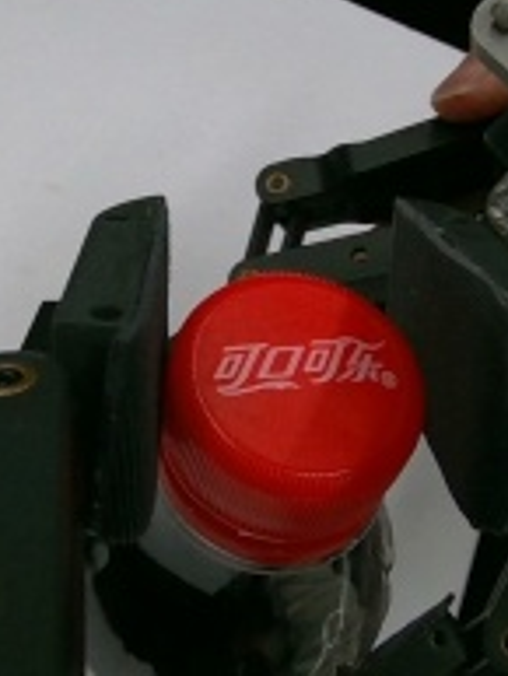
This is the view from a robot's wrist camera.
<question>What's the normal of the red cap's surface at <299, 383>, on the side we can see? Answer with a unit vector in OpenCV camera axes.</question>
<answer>x=0.14, y=-0.54, z=-0.83</answer>
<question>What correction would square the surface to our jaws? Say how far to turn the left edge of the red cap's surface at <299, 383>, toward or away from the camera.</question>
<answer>turn it 6° away from the camera</answer>
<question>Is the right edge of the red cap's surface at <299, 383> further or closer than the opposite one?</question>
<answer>further</answer>
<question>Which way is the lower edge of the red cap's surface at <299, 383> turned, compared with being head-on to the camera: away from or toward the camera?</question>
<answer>toward</answer>
